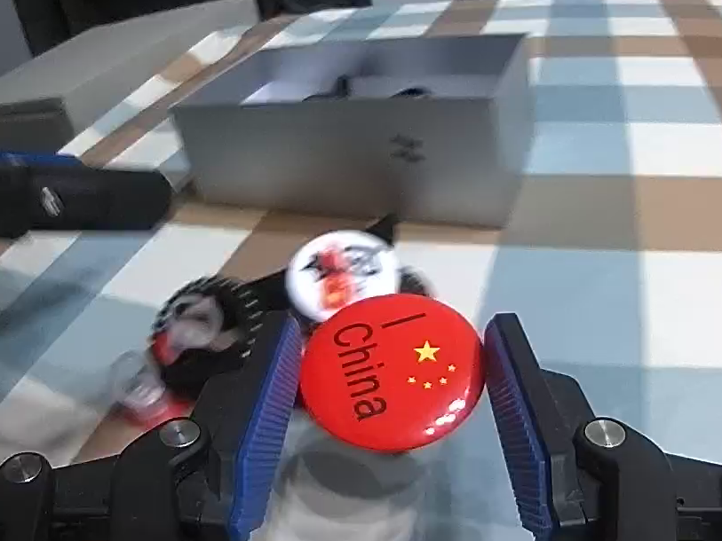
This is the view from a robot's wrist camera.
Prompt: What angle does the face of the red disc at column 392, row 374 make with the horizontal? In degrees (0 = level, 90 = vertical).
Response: 10 degrees

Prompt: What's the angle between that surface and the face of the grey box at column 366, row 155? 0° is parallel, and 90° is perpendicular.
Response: 83 degrees

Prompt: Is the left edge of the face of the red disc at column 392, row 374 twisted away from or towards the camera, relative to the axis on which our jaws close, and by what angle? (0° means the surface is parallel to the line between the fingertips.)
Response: 4 degrees away

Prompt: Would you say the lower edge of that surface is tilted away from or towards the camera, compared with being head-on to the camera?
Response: towards

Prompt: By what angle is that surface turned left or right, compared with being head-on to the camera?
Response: 4 degrees left

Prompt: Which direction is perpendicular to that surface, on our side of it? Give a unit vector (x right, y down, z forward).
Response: x=-0.11, y=-0.67, z=-0.74

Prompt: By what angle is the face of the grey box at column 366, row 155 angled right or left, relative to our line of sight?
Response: 27 degrees left

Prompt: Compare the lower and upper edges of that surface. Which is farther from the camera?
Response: lower

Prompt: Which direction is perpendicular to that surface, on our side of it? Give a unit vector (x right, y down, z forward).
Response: x=-0.40, y=0.62, z=-0.67

